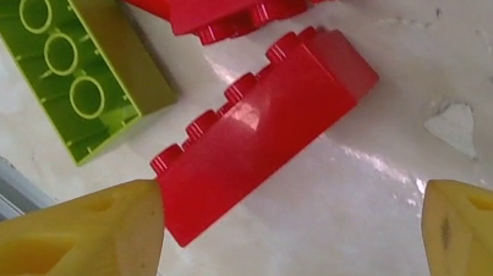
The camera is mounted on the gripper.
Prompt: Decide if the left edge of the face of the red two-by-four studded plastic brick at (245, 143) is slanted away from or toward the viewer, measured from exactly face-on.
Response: away

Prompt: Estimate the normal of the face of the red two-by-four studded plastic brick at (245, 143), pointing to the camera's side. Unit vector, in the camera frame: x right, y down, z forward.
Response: x=-0.37, y=0.40, z=-0.83

